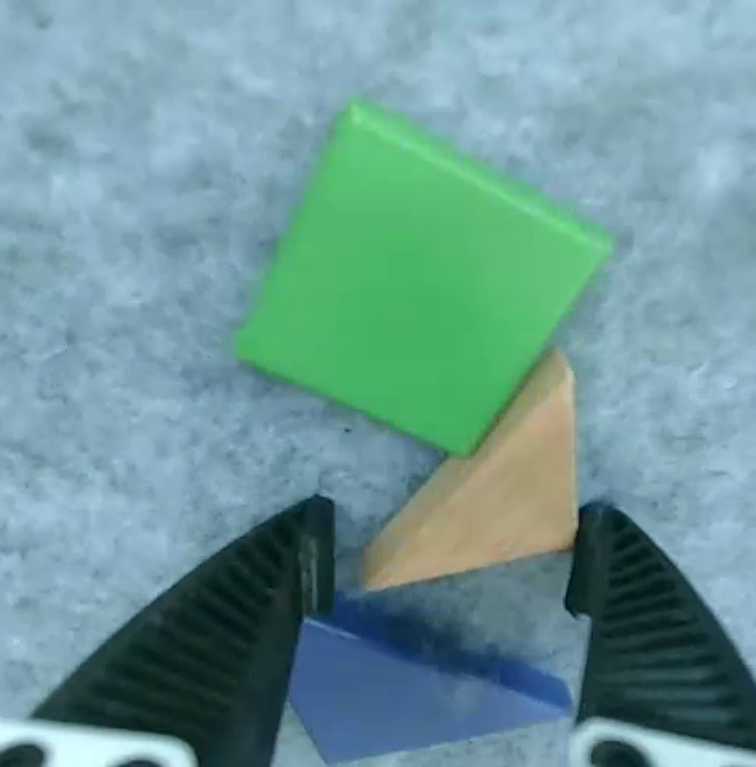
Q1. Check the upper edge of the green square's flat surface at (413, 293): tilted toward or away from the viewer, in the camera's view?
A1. Toward the viewer

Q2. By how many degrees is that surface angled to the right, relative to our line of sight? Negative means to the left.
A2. 0

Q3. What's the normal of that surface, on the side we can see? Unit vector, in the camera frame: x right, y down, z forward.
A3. (-0.04, 0.47, -0.88)

